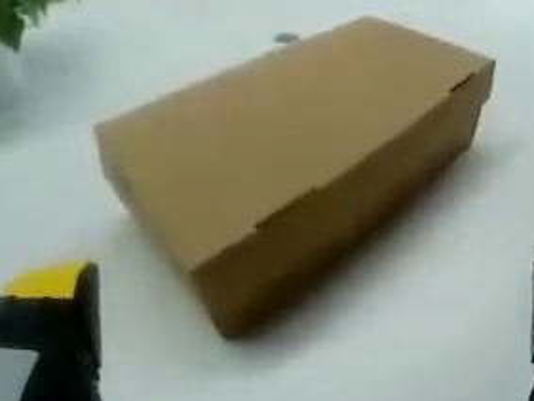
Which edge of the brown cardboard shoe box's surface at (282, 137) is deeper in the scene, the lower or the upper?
upper
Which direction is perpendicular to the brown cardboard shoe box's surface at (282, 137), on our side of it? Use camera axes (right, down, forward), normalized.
(-0.10, -0.69, -0.72)
